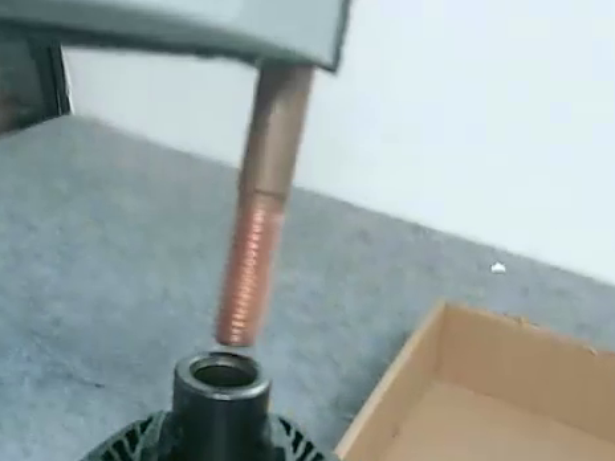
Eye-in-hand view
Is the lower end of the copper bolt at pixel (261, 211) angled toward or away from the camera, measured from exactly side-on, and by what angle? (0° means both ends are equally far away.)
Toward the camera by 2°
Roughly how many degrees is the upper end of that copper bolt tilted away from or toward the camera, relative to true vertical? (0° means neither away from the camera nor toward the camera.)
Away from the camera by 27°
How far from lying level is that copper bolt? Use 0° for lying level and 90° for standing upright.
61°
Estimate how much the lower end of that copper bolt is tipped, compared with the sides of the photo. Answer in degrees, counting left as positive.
11
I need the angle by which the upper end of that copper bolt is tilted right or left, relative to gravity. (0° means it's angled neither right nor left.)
Right by 12°
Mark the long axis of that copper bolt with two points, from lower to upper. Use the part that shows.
(235, 346) and (289, 63)
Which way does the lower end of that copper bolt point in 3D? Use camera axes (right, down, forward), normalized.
(-0.19, 0.98, -0.02)
